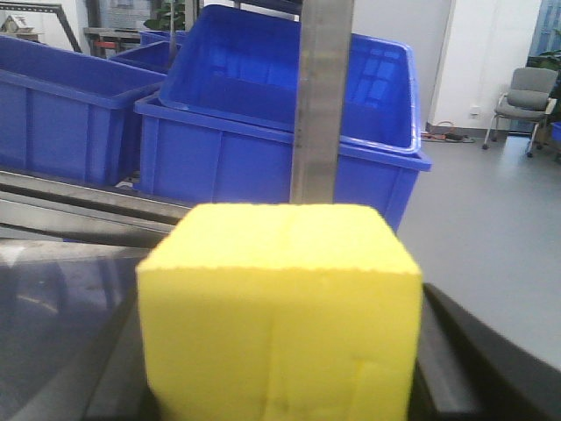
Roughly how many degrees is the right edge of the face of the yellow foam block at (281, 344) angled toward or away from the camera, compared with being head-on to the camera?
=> 0 degrees.
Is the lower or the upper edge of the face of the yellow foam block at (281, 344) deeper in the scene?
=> The lower edge.
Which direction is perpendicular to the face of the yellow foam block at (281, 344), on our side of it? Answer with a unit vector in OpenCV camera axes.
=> [-0.01, 0.37, -0.93]
